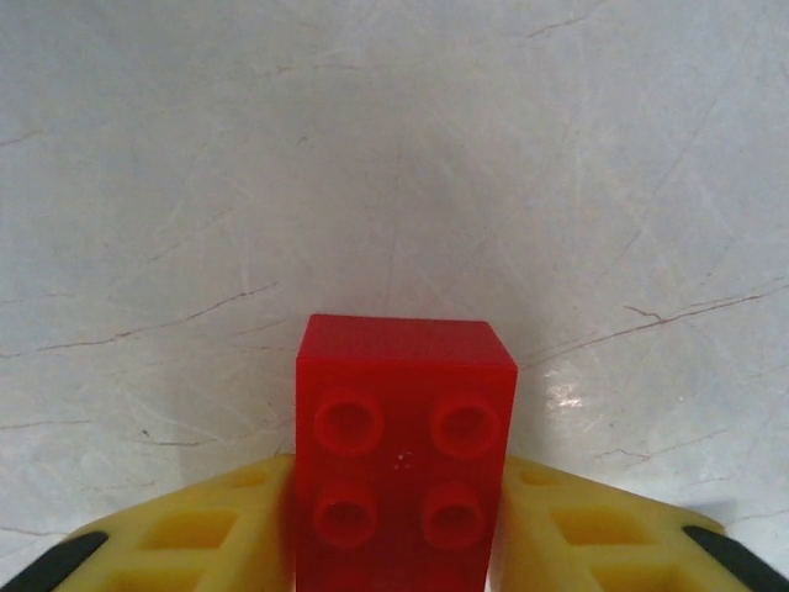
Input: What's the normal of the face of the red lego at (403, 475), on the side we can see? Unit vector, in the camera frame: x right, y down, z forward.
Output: [0.05, 0.26, -0.96]
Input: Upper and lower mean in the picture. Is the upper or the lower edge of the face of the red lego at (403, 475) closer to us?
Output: Upper
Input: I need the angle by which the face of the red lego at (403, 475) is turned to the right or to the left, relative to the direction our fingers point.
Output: Right by 2°
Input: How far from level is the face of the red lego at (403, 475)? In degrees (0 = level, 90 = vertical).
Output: 2°
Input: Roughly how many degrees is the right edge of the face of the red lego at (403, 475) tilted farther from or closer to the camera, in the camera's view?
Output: Farther by 5°
